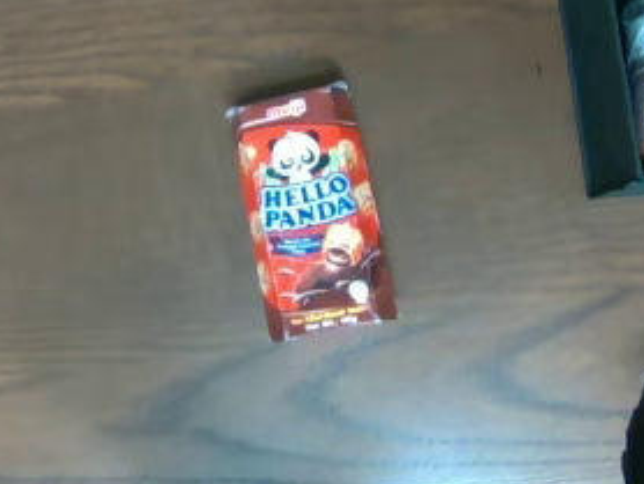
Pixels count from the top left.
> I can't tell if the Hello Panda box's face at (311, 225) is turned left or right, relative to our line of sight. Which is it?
Left.
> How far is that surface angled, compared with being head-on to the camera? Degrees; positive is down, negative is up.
-1
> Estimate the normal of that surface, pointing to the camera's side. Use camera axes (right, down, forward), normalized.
x=-0.14, y=0.00, z=-0.99
